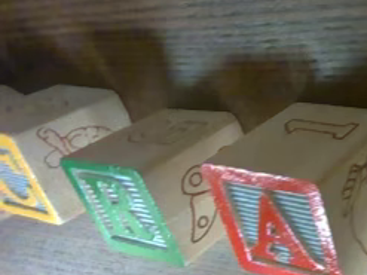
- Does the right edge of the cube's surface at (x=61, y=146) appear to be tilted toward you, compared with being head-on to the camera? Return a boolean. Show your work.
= Normal (right, down, forward): [0.62, 0.10, -0.78]
Result: false
